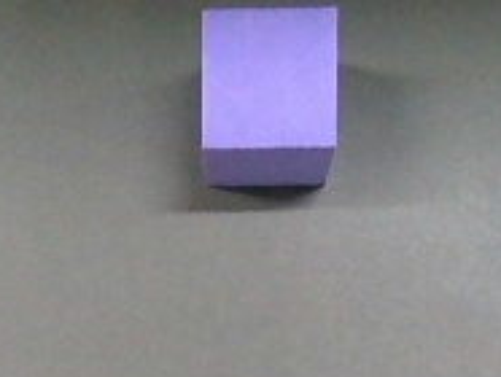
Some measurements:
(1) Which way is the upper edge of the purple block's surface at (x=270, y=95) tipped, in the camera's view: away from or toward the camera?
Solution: away
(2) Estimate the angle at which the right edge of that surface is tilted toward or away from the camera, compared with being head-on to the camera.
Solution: away by 1 degree
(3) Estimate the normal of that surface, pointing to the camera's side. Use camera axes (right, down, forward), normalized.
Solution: (0.00, -0.26, -0.97)
